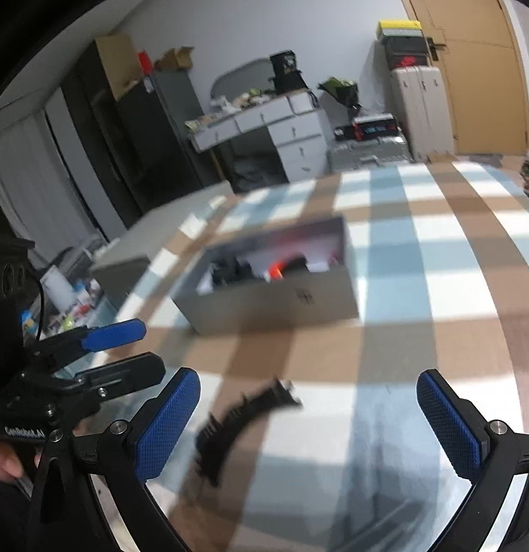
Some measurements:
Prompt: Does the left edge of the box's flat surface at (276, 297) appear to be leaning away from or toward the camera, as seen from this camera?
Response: away

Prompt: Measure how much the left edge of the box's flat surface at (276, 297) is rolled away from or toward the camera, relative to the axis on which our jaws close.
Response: 6° away

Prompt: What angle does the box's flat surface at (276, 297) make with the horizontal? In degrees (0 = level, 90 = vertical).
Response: 88°

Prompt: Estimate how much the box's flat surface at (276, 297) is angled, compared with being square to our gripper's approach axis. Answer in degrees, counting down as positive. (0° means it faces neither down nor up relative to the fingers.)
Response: 27

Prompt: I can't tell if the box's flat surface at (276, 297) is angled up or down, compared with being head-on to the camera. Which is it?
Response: down

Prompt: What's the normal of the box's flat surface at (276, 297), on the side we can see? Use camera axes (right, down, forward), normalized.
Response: (-0.23, 0.62, -0.75)

